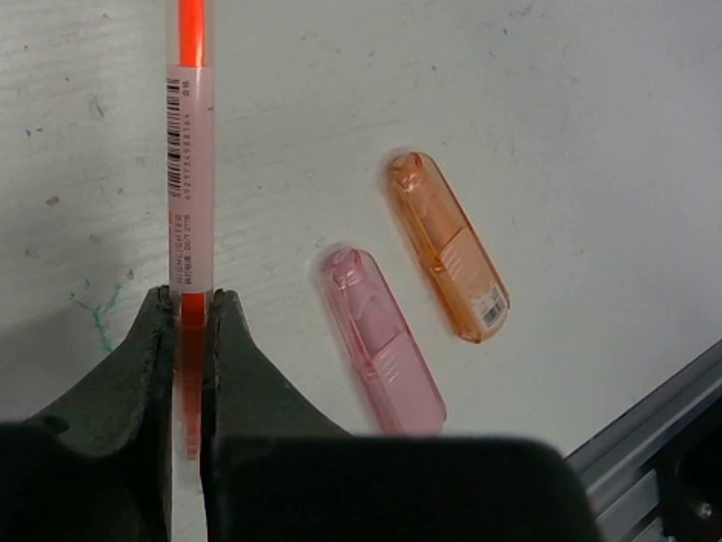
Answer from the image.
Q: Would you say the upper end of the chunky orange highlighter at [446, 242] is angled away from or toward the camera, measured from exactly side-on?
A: toward the camera
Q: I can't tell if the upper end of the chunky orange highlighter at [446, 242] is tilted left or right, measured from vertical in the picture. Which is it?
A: left
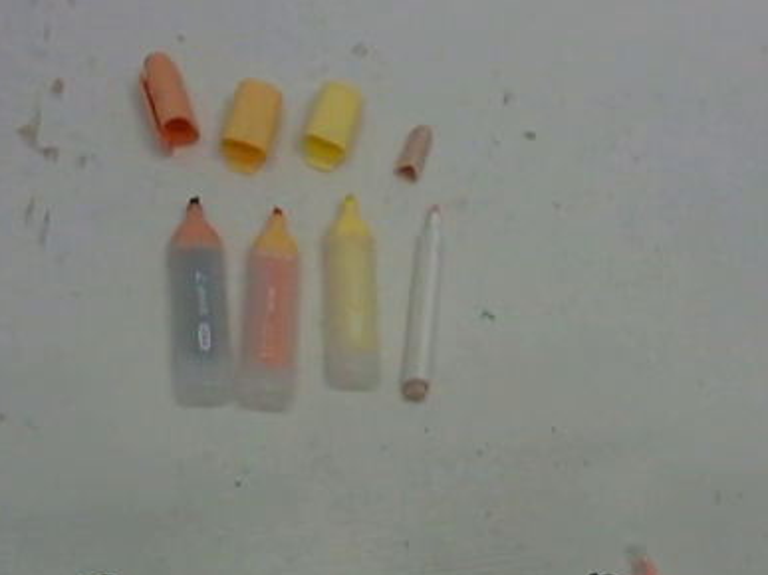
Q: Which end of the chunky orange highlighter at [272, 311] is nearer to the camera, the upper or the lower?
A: the lower end
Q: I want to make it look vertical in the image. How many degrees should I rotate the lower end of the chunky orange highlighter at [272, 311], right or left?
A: turn it 4 deg right
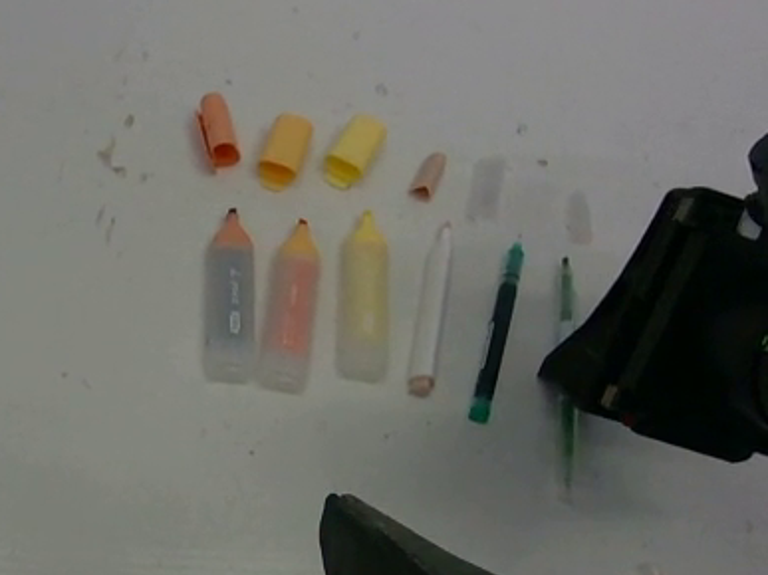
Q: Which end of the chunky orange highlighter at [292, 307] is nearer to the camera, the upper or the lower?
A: the lower end
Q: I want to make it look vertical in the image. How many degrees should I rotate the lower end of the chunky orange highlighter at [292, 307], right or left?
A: turn it 6 deg right
